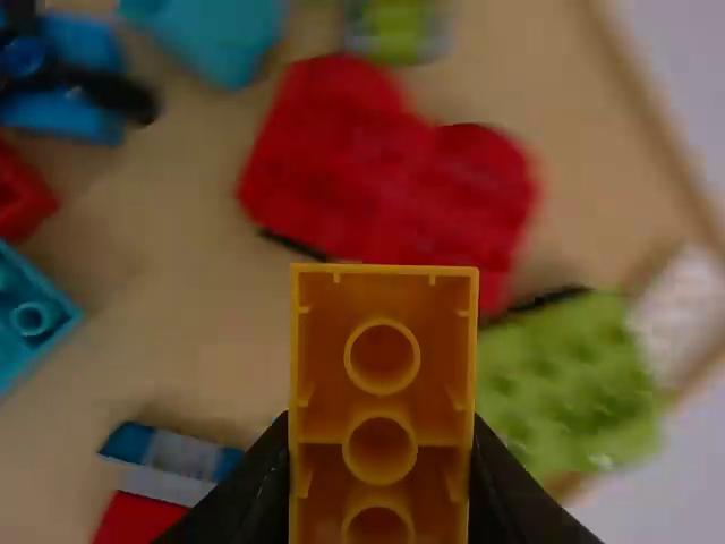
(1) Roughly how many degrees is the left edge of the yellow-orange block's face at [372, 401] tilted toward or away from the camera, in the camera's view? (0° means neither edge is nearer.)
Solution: Toward by 1 degree
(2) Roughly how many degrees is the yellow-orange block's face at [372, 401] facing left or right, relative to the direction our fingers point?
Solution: Right by 1 degree
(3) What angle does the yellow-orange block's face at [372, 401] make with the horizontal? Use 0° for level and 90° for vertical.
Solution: 11 degrees
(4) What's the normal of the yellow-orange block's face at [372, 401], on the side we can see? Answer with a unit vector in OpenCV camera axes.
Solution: x=-0.01, y=-0.04, z=-1.00
